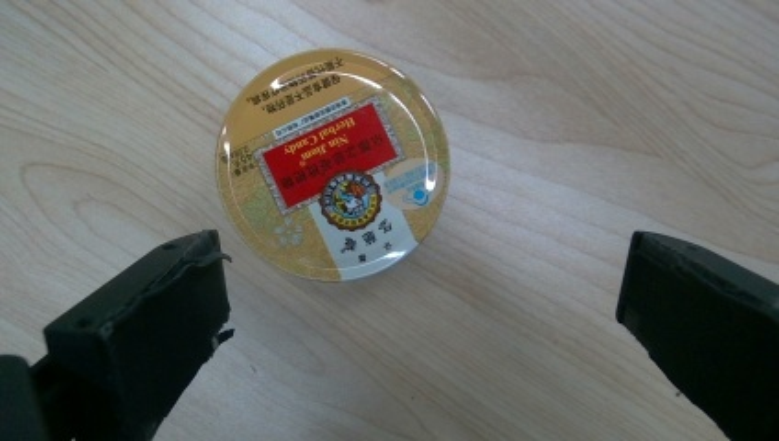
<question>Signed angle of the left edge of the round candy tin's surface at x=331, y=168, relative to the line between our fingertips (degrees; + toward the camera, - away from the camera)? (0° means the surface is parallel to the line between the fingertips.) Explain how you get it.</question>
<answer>Normal (right, down, forward): [0.04, 0.01, -1.00]
Line between the fingertips: [1.00, 0.01, 0.01]
Result: 2</answer>
